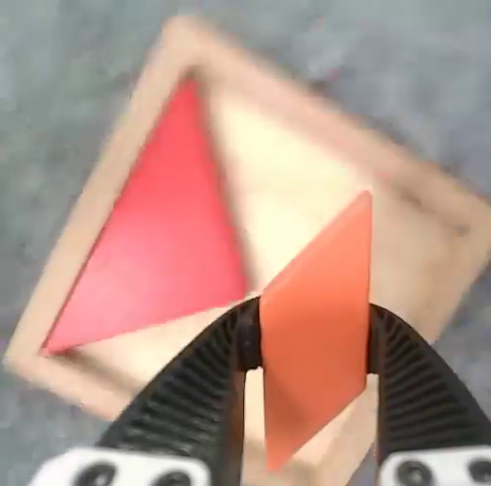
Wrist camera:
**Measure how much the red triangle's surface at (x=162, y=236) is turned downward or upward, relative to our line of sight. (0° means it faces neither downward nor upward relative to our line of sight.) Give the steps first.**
Normal (right, down, forward): [-0.14, 0.19, -0.97]
Result: 11° downward

